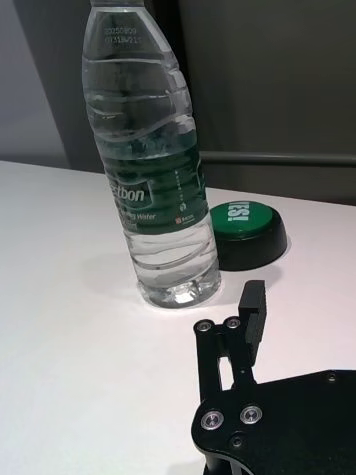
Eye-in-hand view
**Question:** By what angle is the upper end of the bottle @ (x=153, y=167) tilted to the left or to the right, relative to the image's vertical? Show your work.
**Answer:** Ends: upper (x=118, y=0); lower (x=183, y=307)
Result: 12 degrees left.

